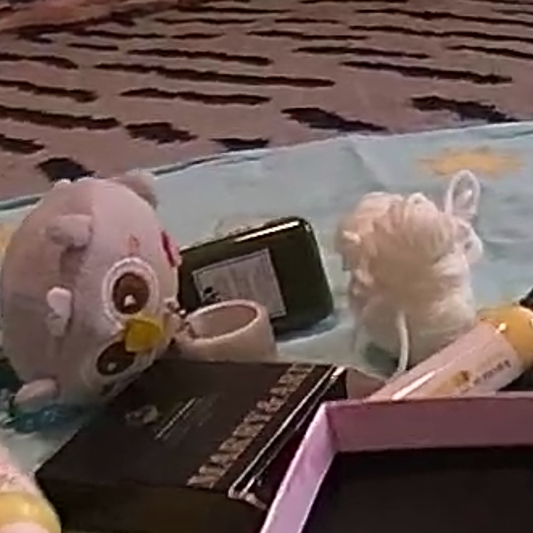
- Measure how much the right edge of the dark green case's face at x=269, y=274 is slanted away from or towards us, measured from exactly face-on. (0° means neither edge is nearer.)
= Away by 4°
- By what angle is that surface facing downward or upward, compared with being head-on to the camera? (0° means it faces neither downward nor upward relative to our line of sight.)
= Down by 5°
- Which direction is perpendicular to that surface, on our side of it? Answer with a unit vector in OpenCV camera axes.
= x=0.06, y=0.08, z=-1.00
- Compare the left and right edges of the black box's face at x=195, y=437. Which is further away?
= Left
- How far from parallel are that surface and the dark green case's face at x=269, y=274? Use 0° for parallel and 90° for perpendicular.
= 76°
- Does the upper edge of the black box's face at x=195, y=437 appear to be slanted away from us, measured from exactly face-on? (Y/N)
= Y
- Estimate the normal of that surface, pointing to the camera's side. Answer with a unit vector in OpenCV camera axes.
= x=-0.23, y=-0.92, z=-0.33
